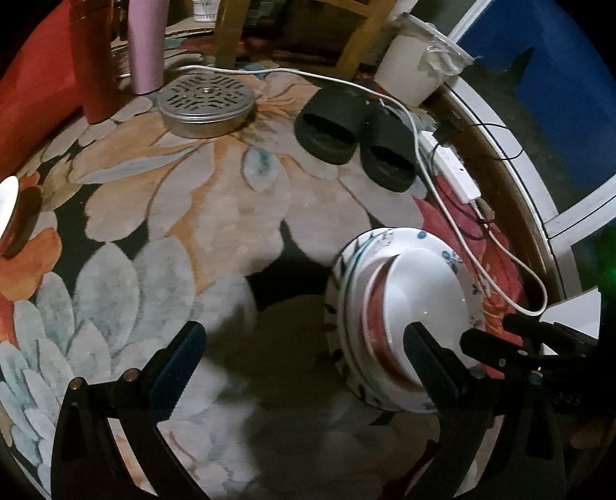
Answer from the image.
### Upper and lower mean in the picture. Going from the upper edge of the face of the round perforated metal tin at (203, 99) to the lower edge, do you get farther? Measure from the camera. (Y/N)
N

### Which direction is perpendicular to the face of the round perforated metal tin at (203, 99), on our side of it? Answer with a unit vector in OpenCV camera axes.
[0.33, -0.41, -0.85]

